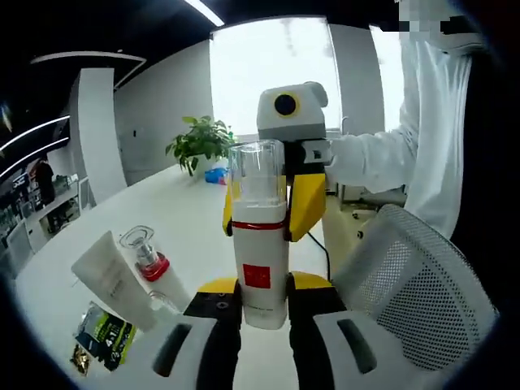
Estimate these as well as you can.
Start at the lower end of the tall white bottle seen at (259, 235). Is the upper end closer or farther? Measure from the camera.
Closer.
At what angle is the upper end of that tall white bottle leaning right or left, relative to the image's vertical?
Left by 3 degrees.
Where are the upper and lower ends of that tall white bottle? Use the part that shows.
(254, 140) and (264, 329)
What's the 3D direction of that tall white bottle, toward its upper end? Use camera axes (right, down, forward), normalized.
x=-0.05, y=-0.99, z=-0.09
